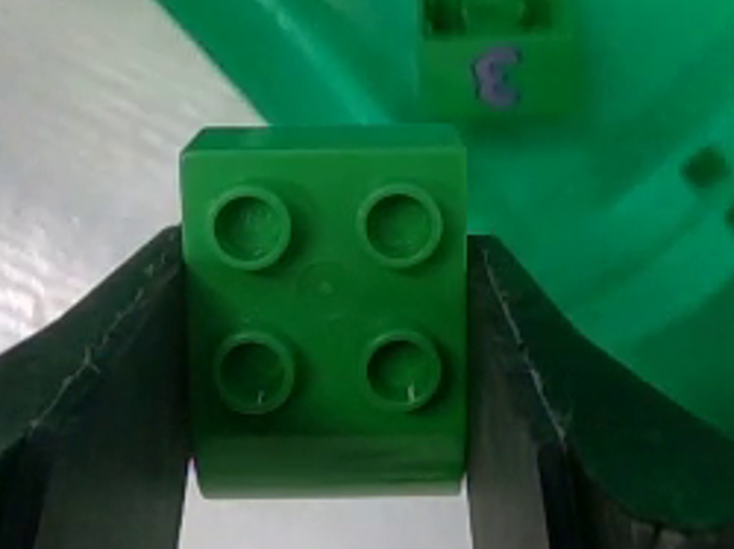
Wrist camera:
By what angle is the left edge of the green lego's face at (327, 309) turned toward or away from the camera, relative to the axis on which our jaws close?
away from the camera by 1 deg

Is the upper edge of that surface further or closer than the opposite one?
closer

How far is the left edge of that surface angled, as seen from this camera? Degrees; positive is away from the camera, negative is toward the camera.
4

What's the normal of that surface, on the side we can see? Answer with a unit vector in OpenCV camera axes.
x=-0.03, y=0.17, z=-0.98

